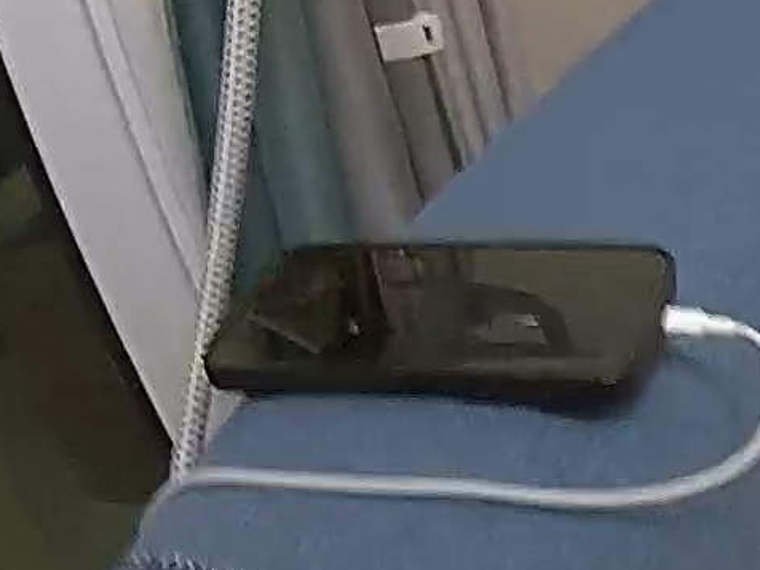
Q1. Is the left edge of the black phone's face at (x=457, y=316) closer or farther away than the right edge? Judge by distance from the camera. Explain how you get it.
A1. Normal (right, down, forward): [-0.24, -0.79, -0.56]
Result: farther away

